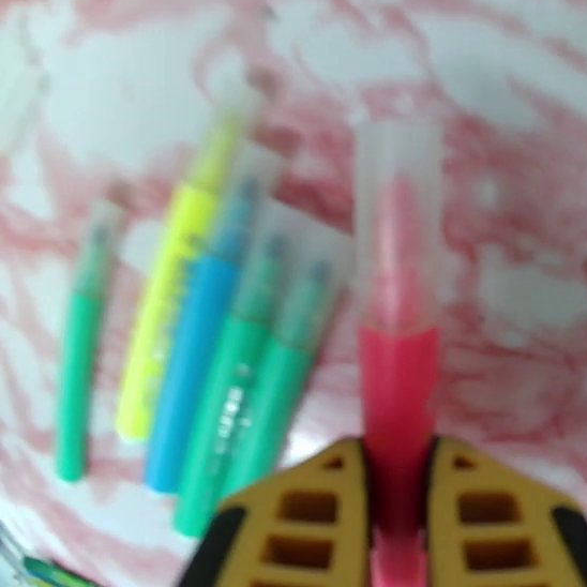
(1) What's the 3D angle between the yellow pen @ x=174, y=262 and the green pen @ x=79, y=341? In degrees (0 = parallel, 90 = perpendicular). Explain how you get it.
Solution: Ends: lower x=127, y=441; upper x=249, y=88
Axis, upper to lower (right, down, forward): x=-0.37, y=0.92, z=0.15
Other ends: upper x=109, y=201; lower x=72, y=481
Other axis, lower to upper: x=0.32, y=-0.93, z=-0.17
Result: 4°.
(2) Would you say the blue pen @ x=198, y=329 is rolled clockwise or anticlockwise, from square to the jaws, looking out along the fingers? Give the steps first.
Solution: Ends: upper x=259, y=167; lower x=157, y=491
Axis, lower to upper (right, down, forward): x=0.36, y=-0.92, z=-0.16
Fingers: x=0.21, y=-0.55, z=0.81
Result: Clockwise.
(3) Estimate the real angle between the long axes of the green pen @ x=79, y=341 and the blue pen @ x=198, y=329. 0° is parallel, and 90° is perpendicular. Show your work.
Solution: Ends: upper x=109, y=201; lower x=72, y=481
Axis, lower to upper (right, down, forward): x=0.32, y=-0.93, z=-0.17
Other ends: upper x=259, y=167; lower x=157, y=491
Other axis, lower to upper: x=0.36, y=-0.92, z=-0.16
Result: 3°.
